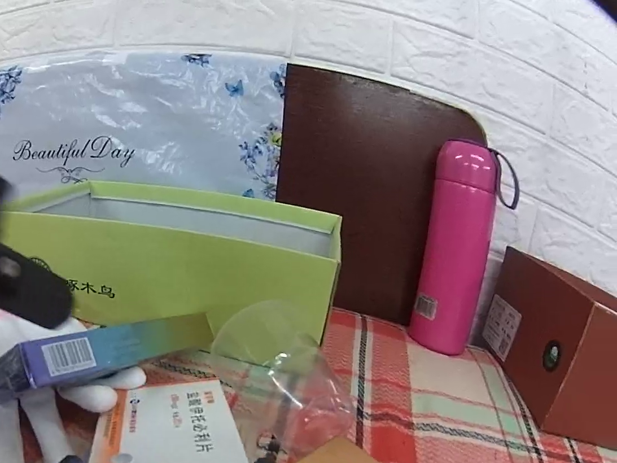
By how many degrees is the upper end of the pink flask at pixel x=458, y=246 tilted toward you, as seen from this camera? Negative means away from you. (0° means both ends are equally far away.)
3
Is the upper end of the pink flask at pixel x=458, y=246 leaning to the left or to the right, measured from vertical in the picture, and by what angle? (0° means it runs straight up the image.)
9° right
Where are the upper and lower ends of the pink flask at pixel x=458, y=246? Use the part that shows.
x=469, y=141 and x=435, y=351
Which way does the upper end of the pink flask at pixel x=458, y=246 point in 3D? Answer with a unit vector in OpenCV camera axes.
[0.14, -0.99, -0.09]
